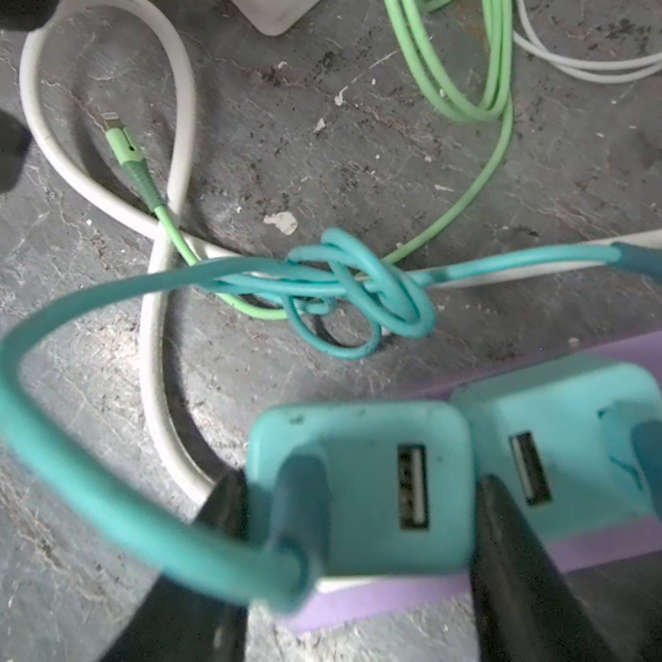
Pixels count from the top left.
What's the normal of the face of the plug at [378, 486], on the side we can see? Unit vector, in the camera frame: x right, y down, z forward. [-0.03, -0.05, -1.00]
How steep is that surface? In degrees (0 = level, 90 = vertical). 9 degrees
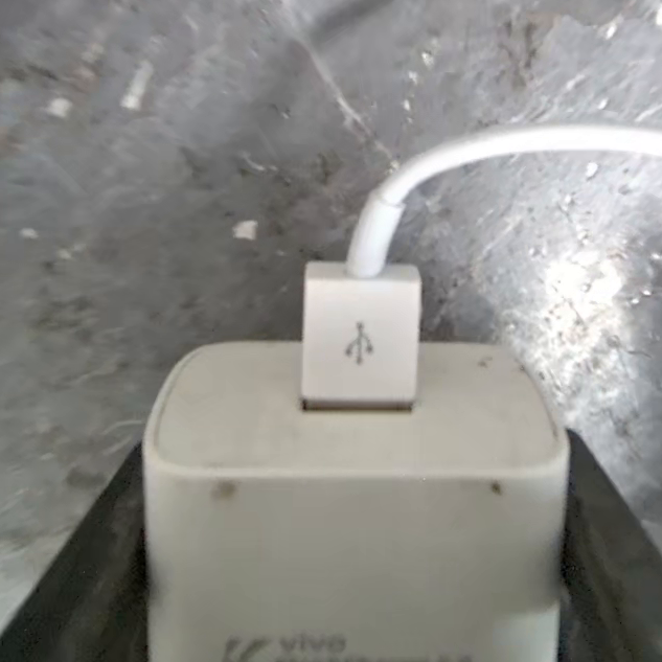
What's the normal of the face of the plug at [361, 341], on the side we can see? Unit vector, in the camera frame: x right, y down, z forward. [0.00, 0.39, -0.92]
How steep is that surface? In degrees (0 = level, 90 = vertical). 3 degrees
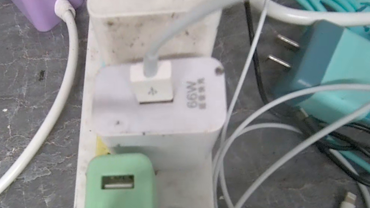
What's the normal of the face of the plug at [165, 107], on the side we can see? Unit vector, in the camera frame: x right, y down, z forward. [0.03, -0.46, -0.89]
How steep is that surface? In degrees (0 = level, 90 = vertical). 4 degrees
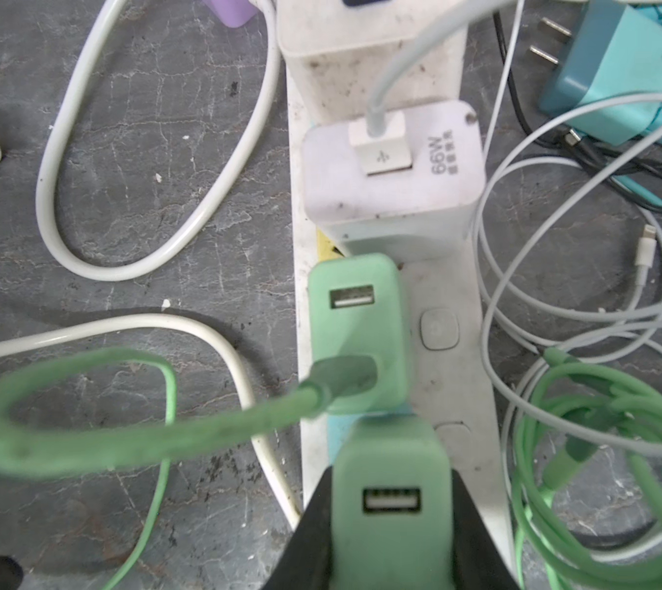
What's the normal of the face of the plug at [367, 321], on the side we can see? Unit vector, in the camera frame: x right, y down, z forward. [-0.25, -0.14, -0.96]
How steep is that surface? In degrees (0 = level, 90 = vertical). 2 degrees
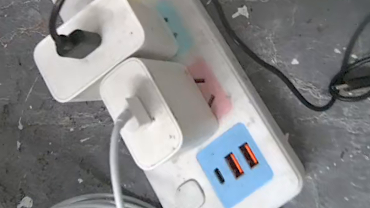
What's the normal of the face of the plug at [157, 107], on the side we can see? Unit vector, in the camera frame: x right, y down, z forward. [-0.33, 0.05, -0.94]
